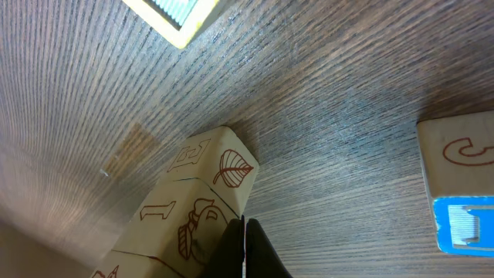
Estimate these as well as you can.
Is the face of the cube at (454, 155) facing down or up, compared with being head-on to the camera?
up
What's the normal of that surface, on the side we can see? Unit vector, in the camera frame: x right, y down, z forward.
(-0.48, -0.71, -0.51)
